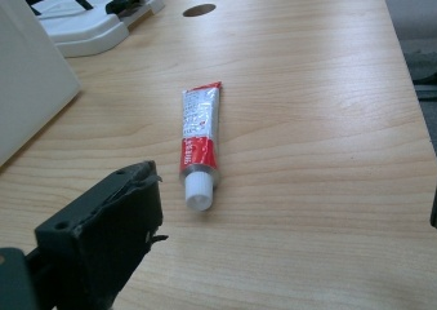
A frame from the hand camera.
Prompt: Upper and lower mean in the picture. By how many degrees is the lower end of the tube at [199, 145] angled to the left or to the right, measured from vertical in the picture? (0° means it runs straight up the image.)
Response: To the left by 1°.

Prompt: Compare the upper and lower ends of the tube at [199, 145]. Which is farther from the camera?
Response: The upper end.

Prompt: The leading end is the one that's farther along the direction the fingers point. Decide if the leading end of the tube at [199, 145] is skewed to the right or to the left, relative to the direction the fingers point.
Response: To the left.

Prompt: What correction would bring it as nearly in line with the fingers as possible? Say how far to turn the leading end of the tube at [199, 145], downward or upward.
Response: Turn it downward by 24°.

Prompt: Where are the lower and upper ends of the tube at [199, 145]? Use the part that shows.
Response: [198, 210] and [200, 80]

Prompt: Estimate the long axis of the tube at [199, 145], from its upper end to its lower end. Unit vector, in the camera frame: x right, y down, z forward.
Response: [0.04, 0.65, -0.75]

